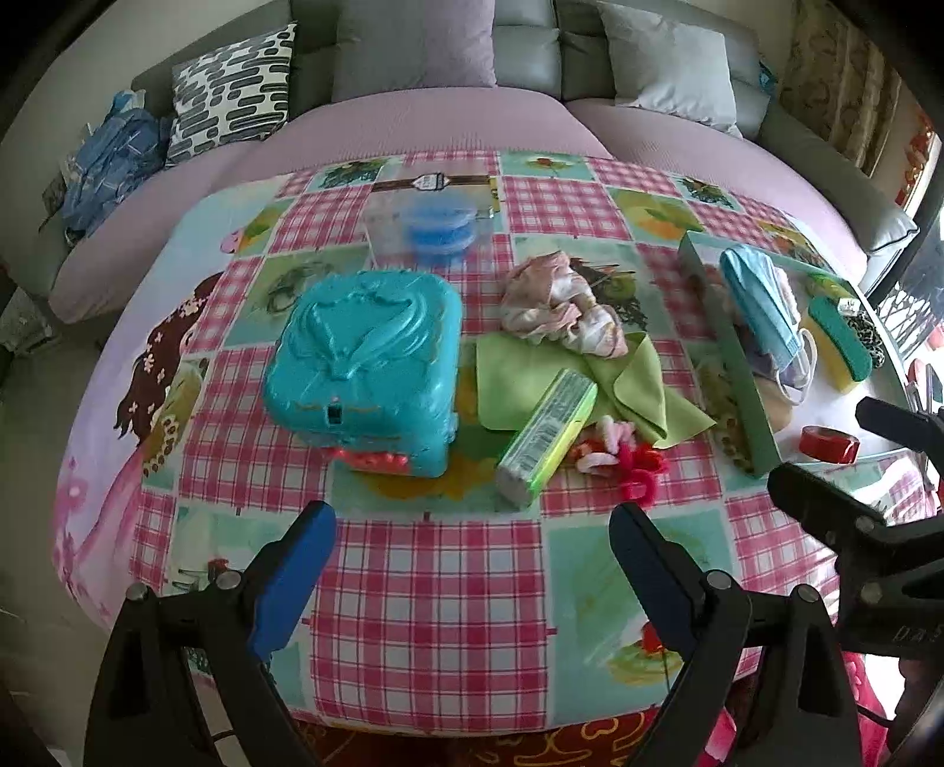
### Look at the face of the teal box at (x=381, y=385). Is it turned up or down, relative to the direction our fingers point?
up

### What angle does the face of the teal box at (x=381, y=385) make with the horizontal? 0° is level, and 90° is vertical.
4°

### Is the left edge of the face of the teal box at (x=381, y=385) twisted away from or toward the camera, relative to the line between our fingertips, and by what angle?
1° away

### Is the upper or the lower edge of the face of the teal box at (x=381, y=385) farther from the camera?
upper

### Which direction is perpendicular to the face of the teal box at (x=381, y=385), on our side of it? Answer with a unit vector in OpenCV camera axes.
x=0.00, y=-0.46, z=-0.89

